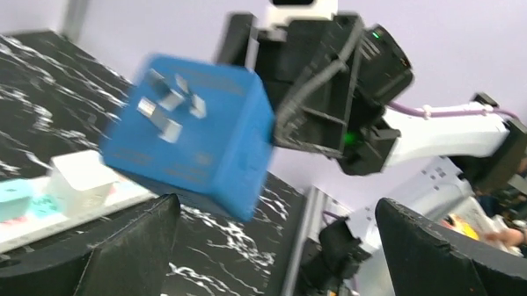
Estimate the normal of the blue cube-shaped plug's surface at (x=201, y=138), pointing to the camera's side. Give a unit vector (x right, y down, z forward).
(-0.22, -0.33, -0.92)

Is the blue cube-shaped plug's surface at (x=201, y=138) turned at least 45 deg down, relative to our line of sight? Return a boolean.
False

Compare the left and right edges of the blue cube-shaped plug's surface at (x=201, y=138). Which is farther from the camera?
The left edge.

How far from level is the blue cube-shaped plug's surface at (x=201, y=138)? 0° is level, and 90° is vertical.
55 deg.

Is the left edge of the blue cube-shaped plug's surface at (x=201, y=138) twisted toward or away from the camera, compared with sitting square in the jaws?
Away from the camera.

